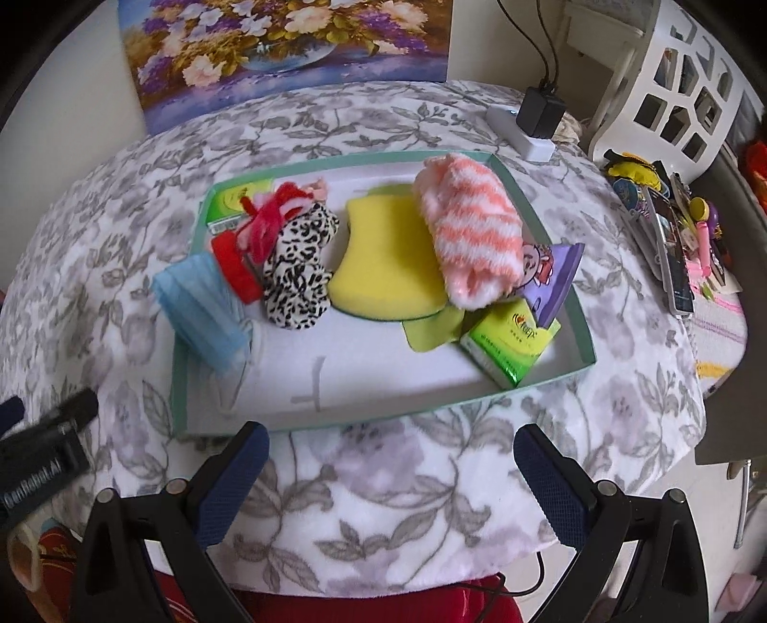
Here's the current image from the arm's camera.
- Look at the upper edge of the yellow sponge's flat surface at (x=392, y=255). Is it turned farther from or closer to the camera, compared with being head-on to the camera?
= Farther.
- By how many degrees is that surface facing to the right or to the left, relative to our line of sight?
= Right by 2°.
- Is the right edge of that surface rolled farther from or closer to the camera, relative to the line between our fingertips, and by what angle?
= 0°.
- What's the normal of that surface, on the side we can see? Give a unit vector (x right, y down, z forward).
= [-0.01, -0.40, -0.91]
